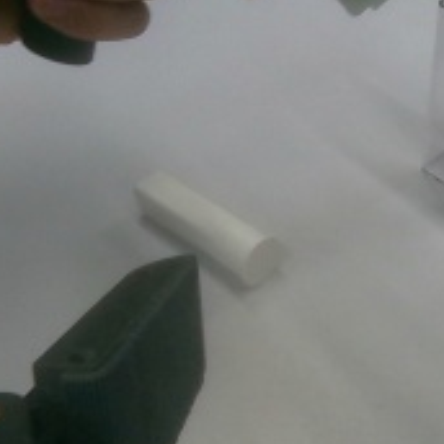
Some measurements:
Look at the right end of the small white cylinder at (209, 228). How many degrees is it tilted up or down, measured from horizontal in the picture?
32° down

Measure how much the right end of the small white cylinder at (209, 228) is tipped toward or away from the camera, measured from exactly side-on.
42° toward

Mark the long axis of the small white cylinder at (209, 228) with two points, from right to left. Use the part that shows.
(275, 270) and (138, 183)

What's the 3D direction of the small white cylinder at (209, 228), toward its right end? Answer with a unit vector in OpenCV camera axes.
x=0.65, y=0.40, z=-0.65

